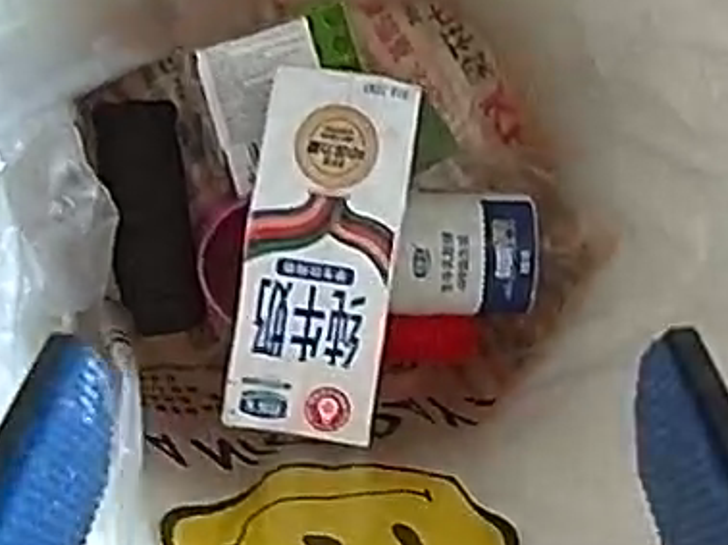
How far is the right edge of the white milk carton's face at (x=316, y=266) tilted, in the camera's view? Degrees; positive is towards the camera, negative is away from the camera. -7
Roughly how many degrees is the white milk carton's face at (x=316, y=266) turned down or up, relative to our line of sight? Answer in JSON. {"direction": "down", "degrees": 3}
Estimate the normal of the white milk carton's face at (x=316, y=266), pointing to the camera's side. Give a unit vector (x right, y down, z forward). [0.15, 0.06, -0.99]
